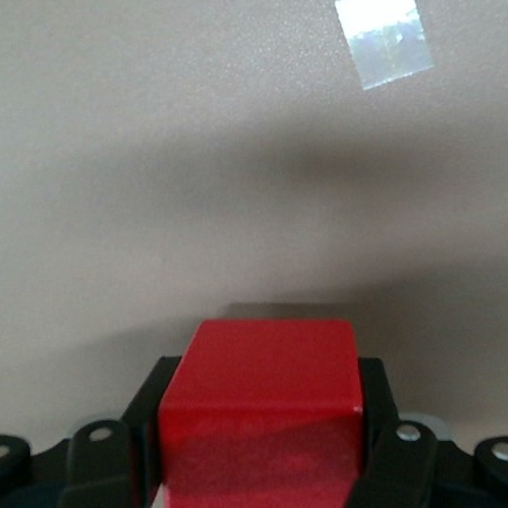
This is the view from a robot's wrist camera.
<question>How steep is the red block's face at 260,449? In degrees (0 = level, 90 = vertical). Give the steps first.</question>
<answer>Normal (right, down, forward): (-0.06, 0.33, -0.94)
Up: (-0.16, 0.29, -0.94)
Result: 6°</answer>
